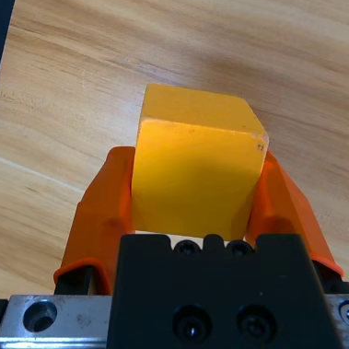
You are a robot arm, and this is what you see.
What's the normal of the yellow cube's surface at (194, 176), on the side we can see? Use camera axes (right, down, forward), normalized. x=-0.01, y=0.45, z=-0.89
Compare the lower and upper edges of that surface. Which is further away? lower
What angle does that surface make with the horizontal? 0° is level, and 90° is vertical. 11°
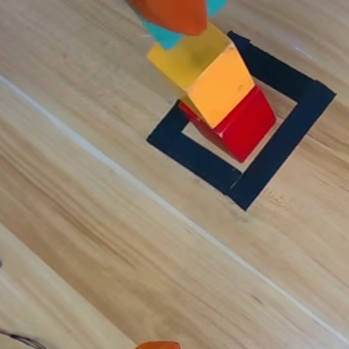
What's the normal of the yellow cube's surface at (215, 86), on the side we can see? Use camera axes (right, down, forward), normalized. x=0.56, y=0.55, z=-0.62
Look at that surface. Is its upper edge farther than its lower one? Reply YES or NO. NO
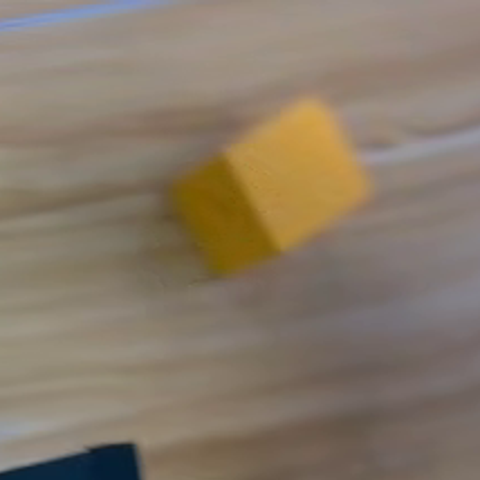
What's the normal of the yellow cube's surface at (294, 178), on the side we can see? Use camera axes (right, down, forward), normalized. x=0.50, y=-0.22, z=-0.84
